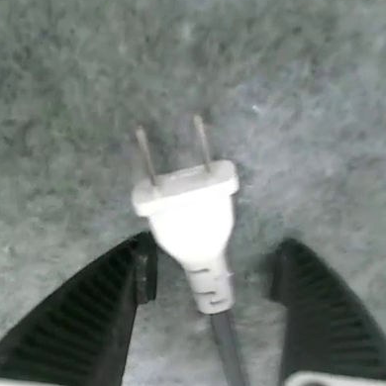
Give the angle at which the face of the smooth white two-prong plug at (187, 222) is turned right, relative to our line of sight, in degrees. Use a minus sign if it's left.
0
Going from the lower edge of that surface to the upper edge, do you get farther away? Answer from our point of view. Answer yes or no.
No.
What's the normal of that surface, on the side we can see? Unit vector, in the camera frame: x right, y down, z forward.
x=0.02, y=0.39, z=-0.92
